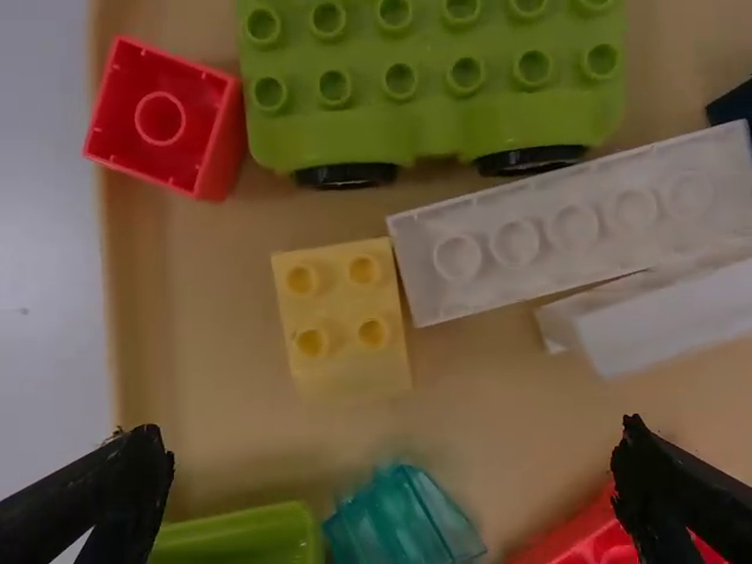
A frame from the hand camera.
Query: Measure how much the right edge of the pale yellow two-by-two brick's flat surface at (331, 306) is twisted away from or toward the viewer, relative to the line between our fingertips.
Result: toward the viewer by 2°
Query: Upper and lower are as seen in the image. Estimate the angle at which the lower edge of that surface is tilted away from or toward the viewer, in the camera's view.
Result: away from the viewer by 3°
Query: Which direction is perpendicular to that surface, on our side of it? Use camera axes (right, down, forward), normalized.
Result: [-0.06, 0.00, -1.00]
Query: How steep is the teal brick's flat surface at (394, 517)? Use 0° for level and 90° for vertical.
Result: 26°
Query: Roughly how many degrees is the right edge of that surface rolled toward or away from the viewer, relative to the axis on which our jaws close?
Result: away from the viewer by 1°
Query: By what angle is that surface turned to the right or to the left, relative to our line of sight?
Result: to the right by 2°
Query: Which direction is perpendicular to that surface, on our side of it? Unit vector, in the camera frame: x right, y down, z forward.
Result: [-0.01, -0.34, -0.94]
